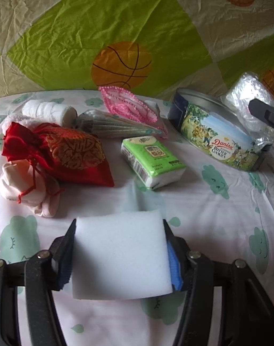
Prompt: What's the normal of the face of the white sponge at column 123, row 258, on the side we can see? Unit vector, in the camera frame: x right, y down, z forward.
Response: x=0.04, y=-0.61, z=-0.79

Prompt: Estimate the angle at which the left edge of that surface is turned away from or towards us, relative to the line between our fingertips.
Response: 4° away

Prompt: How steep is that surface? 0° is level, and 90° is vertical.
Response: 13°

